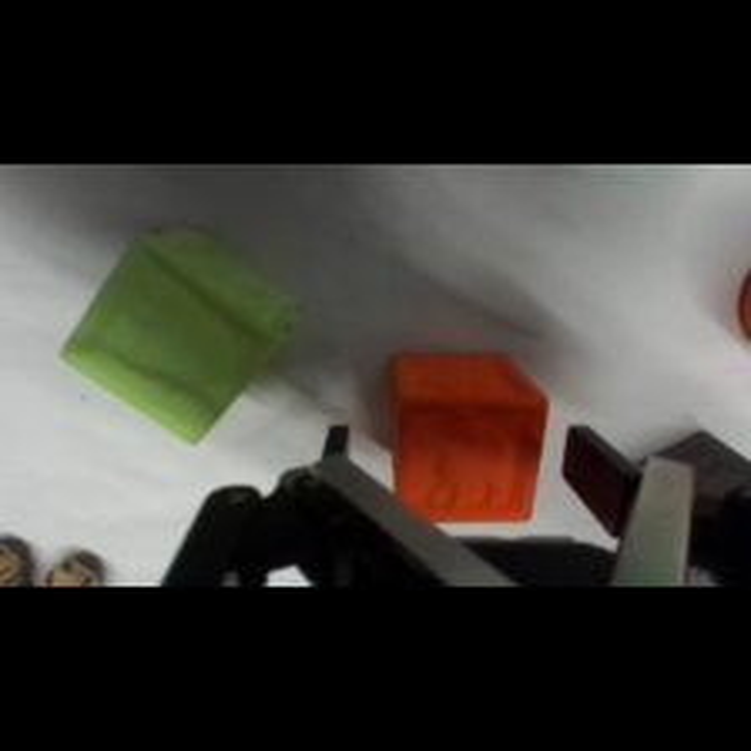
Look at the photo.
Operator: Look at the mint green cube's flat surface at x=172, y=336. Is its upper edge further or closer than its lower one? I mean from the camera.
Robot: Closer
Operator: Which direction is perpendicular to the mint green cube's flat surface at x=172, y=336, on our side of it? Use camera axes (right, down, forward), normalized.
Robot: x=0.05, y=0.32, z=-0.95
